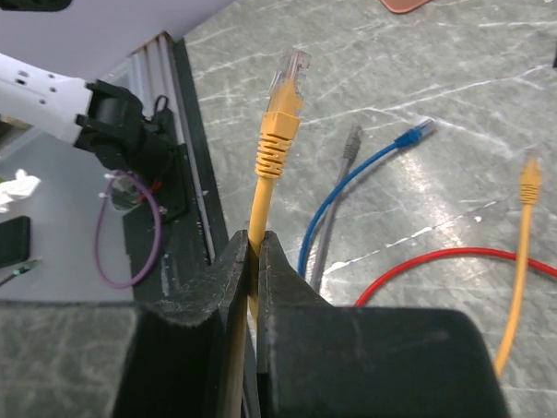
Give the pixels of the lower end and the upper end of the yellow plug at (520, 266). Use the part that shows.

(504, 379) and (535, 157)

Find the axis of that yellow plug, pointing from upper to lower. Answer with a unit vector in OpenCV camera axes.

[-0.30, 0.93, -0.22]

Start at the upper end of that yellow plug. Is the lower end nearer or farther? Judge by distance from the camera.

Nearer.

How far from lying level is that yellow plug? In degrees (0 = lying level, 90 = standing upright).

1 degree.

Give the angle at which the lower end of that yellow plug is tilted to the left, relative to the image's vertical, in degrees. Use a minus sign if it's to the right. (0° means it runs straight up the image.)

8

